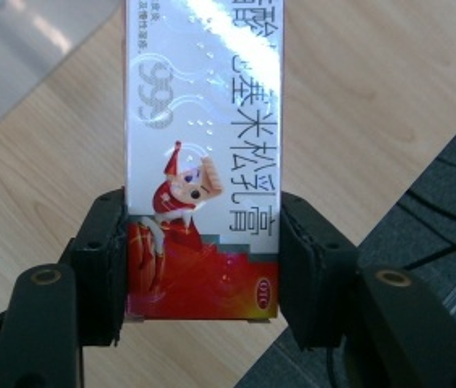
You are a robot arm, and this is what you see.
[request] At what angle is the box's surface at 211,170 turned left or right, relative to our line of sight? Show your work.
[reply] Normal (right, down, forward): [0.14, 0.02, -0.99]
Result: 5° right
